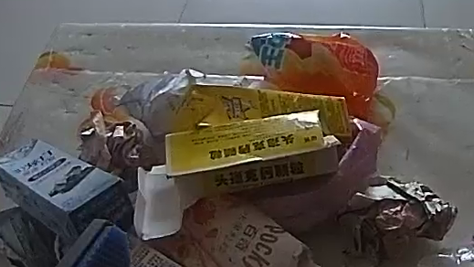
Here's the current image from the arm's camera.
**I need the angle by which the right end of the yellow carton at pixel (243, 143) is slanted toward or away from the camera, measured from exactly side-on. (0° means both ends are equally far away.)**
3° toward

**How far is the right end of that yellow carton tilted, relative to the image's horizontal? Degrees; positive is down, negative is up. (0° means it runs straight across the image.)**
-10

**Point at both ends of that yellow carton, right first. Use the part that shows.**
(322, 128) and (164, 156)

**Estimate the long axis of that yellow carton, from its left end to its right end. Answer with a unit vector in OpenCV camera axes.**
x=0.98, y=-0.18, z=-0.07

